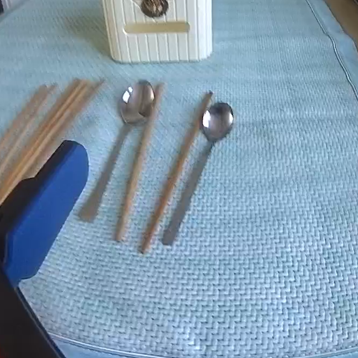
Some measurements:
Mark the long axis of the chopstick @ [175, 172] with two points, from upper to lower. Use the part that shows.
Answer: [209, 91] and [141, 253]
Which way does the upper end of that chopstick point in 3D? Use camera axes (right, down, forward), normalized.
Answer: x=0.30, y=-0.75, z=0.59
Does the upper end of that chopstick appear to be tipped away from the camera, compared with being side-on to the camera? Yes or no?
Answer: Yes
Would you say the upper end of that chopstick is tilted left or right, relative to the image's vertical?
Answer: Right
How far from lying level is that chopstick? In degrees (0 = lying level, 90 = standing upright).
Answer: 1 degree
